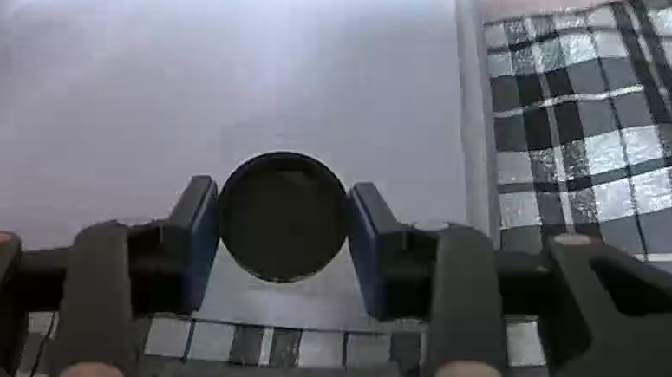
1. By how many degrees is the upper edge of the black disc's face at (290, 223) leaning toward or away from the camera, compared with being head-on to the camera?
7° away
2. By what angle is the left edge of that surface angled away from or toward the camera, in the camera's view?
5° away
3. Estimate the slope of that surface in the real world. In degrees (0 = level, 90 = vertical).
24°
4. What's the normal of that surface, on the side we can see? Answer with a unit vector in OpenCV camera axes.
x=-0.03, y=-0.17, z=-0.99
